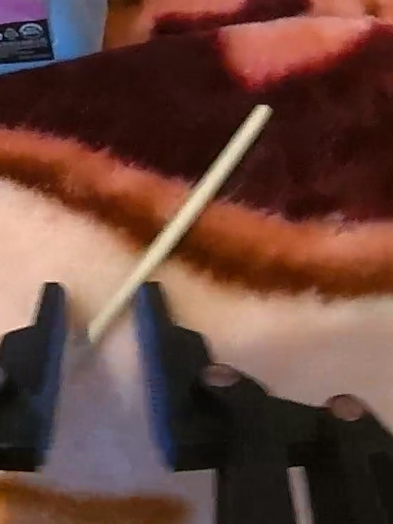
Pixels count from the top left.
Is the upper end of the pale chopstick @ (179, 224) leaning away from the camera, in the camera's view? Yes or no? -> Yes
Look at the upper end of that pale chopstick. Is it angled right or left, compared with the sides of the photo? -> Right
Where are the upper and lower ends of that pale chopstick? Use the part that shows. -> (267, 105) and (86, 339)
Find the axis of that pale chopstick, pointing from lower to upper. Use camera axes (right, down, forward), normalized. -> x=0.60, y=-0.79, z=0.14
